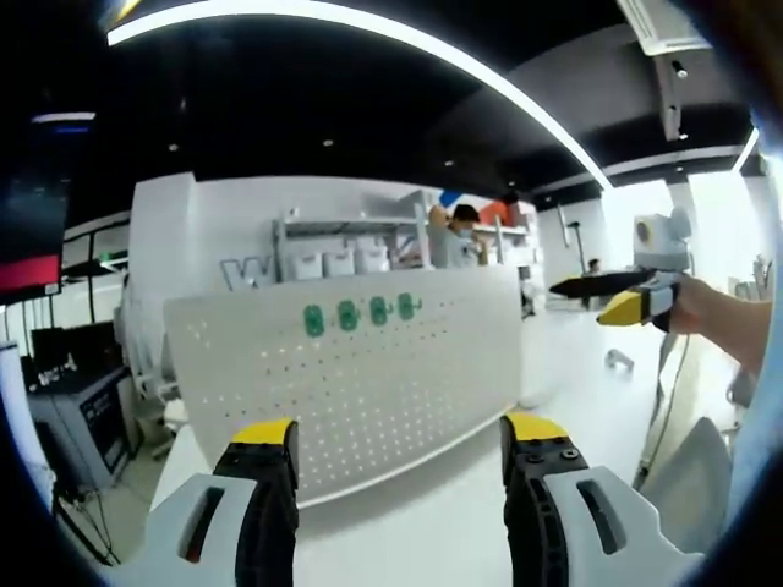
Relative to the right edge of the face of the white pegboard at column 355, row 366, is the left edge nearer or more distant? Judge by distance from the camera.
nearer
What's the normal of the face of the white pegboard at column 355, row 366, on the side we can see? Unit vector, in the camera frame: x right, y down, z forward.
x=0.49, y=-0.04, z=-0.87
